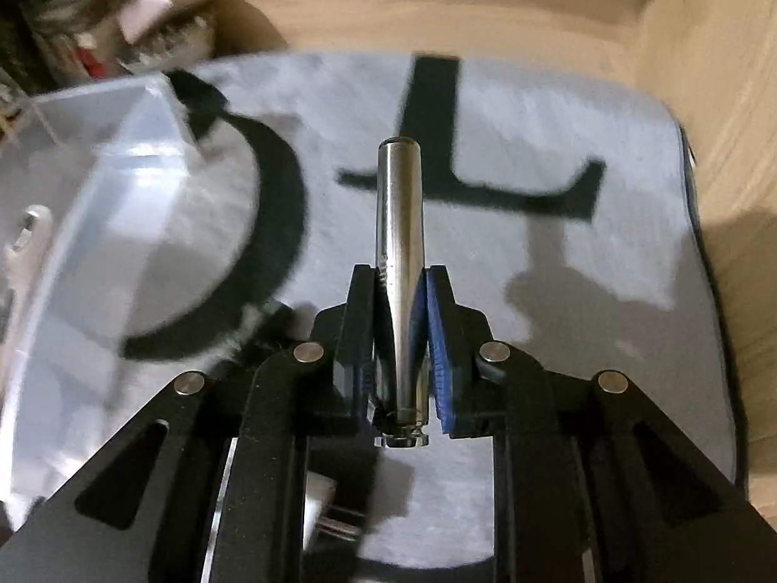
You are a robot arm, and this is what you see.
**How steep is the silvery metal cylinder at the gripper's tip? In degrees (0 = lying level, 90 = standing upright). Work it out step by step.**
Ends: upper (398, 137); lower (402, 446)
Axis, lower to upper (right, down, forward): (0.00, -0.98, 0.21)
Up: (-0.05, -0.40, -0.92)
Result: 11 degrees

